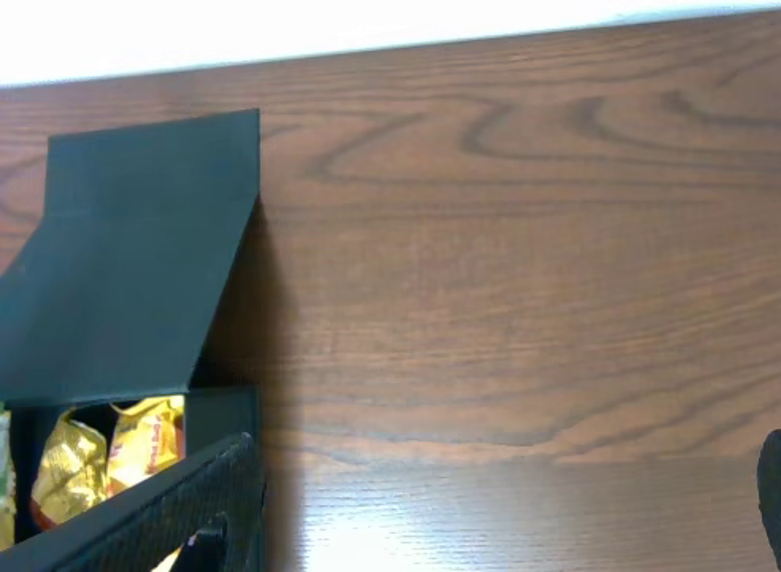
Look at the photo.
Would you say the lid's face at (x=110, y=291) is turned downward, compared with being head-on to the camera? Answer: No.
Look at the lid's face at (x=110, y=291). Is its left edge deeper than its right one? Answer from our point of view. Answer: Yes.
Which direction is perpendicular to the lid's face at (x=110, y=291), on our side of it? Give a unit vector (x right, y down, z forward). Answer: (-0.29, -0.59, -0.75)
